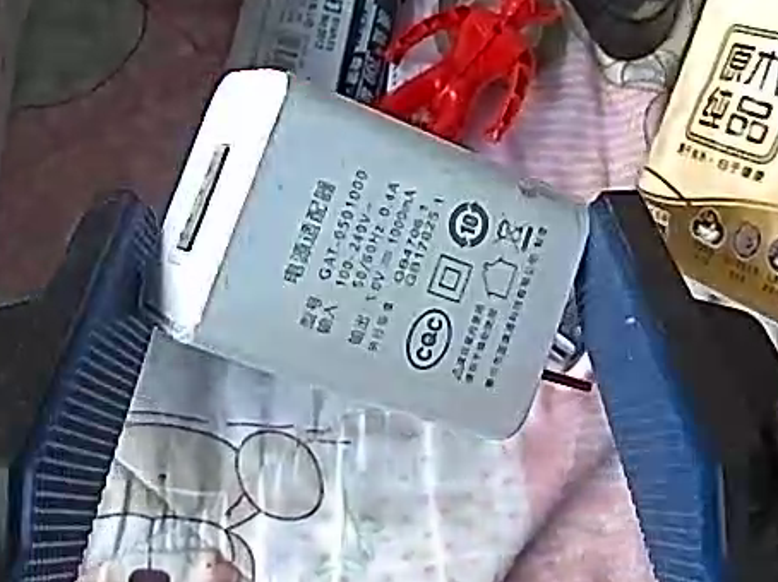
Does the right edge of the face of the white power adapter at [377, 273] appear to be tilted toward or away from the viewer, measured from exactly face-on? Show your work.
Normal (right, down, forward): (0.42, 0.18, -0.89)
Result: away from the viewer

